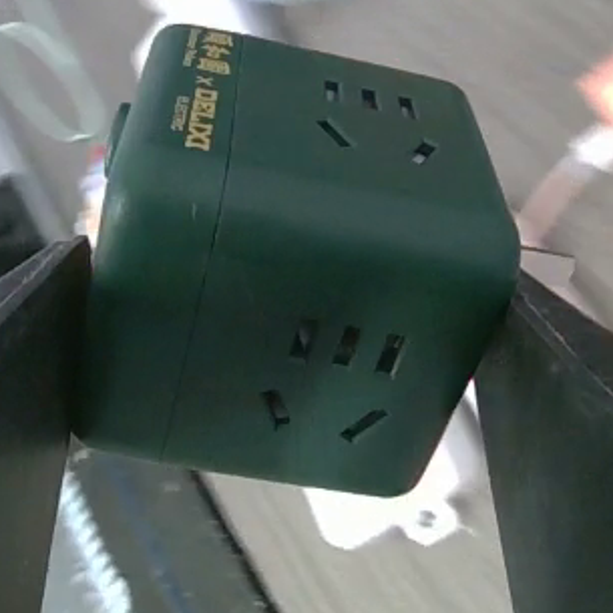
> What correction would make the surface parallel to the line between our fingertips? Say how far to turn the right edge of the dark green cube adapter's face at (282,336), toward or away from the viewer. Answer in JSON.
{"turn": "toward", "degrees": 1}
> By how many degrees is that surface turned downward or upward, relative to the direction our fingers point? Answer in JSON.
{"direction": "up", "degrees": 21}
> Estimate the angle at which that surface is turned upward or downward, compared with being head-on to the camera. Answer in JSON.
{"direction": "down", "degrees": 40}
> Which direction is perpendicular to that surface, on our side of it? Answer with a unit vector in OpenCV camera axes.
[0.03, 0.62, -0.78]
